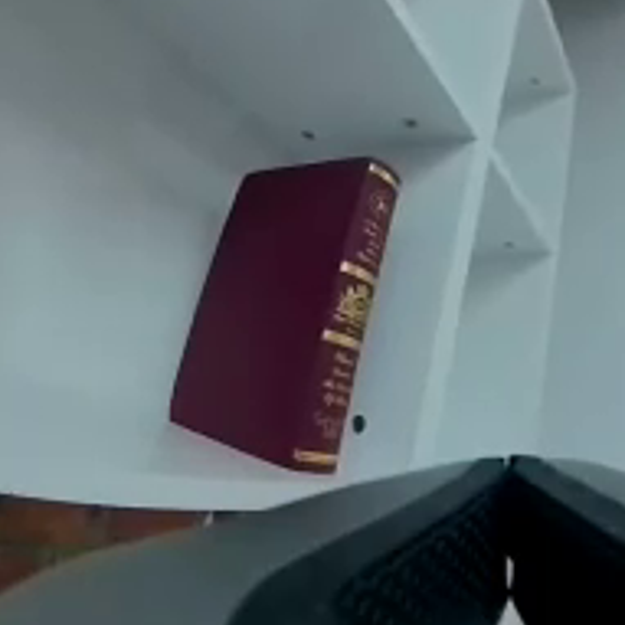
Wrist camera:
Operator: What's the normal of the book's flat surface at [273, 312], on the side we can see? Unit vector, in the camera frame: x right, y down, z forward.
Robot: (-0.69, -0.27, -0.67)
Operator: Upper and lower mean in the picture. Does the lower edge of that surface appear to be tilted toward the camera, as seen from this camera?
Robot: yes
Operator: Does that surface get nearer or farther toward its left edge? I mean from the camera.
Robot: farther
